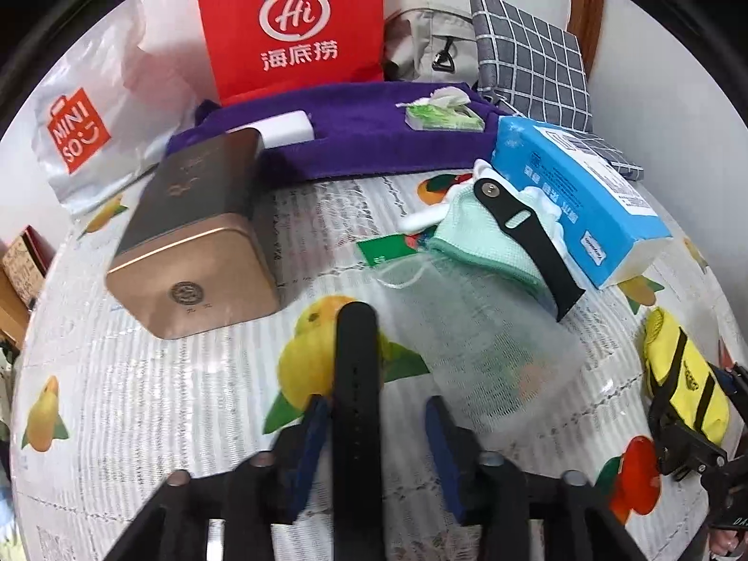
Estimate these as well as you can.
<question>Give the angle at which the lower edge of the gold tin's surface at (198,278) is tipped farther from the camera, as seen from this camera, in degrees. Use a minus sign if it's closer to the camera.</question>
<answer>46</answer>
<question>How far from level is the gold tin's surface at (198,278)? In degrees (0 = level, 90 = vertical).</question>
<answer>89°</answer>
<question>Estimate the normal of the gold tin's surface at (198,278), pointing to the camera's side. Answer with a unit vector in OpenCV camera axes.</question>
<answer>x=0.27, y=0.73, z=-0.63</answer>
